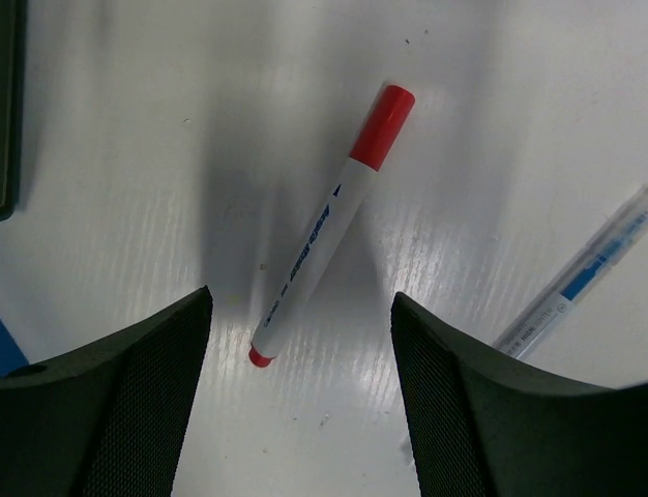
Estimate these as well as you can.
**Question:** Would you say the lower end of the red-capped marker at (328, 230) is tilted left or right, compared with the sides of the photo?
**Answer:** left

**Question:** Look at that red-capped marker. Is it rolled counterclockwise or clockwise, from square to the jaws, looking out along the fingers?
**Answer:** clockwise

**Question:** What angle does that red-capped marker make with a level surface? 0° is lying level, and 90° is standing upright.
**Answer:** 1 degree

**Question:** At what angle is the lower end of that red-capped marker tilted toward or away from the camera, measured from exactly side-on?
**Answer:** away from the camera by 10 degrees

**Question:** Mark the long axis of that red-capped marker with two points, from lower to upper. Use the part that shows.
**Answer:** (256, 365) and (403, 88)

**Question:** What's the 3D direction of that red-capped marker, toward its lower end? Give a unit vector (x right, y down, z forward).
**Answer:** (-0.46, 0.87, 0.20)

